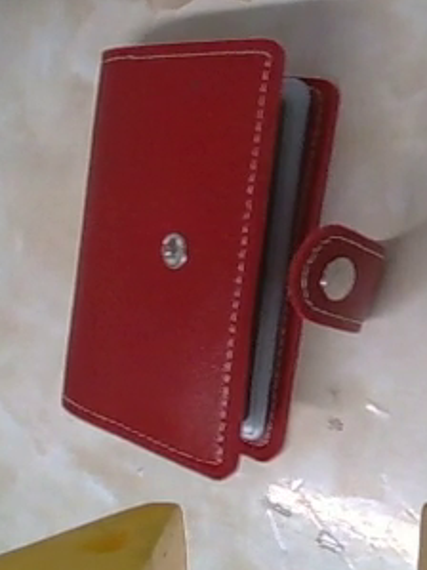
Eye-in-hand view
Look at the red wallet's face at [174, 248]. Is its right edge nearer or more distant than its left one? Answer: Nearer.
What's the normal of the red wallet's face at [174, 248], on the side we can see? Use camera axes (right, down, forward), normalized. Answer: (-0.70, 0.03, -0.71)
